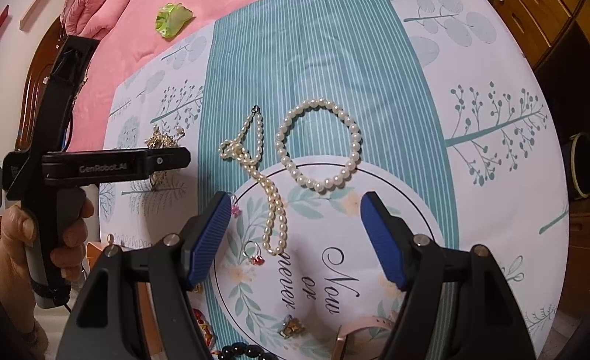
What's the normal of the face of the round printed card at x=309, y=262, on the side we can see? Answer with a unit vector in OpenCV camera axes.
x=-0.34, y=-0.11, z=-0.93
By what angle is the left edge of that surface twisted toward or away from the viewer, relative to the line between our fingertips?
away by 20°
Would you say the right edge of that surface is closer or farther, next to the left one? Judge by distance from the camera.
closer
